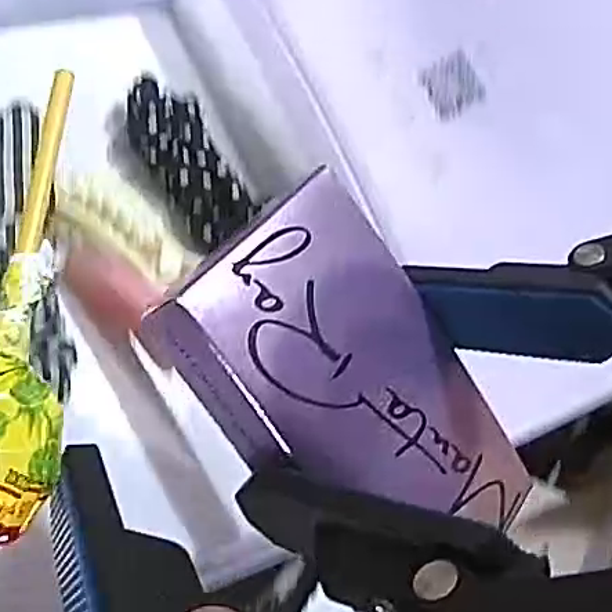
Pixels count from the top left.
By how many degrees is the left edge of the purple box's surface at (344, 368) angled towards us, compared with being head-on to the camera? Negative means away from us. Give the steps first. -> Normal (right, down, forward): (0.57, -0.25, -0.78)
Result: 38
